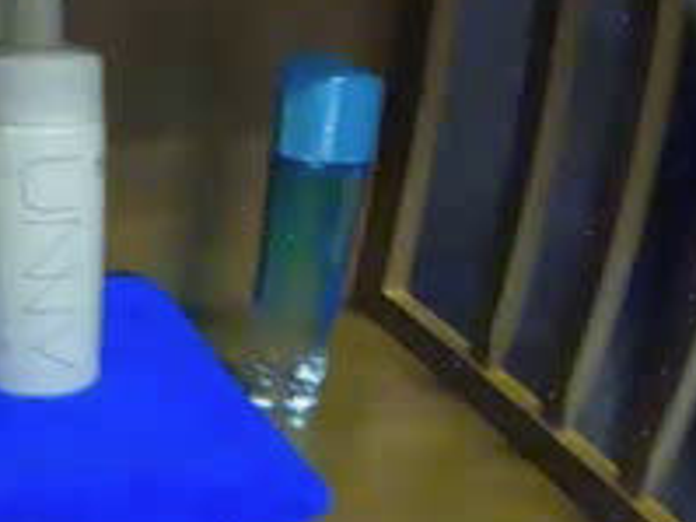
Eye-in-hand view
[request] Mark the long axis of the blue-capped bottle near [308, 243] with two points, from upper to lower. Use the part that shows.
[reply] [338, 57] and [266, 427]
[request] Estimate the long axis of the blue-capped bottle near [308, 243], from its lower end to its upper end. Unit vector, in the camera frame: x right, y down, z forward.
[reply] [0.18, -0.91, -0.38]
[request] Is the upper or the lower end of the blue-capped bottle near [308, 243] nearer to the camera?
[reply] Upper
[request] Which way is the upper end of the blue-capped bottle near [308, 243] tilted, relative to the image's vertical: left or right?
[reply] Right
